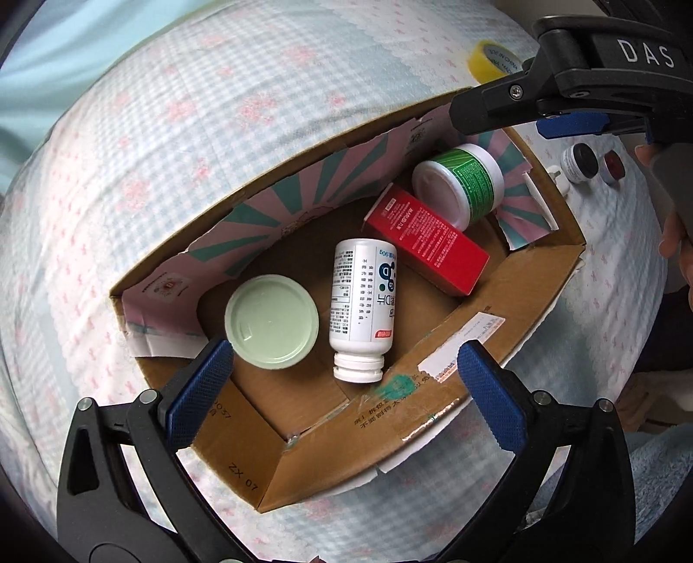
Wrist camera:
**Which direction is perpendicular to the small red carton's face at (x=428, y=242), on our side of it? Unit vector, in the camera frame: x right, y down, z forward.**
(0.03, -0.05, -1.00)

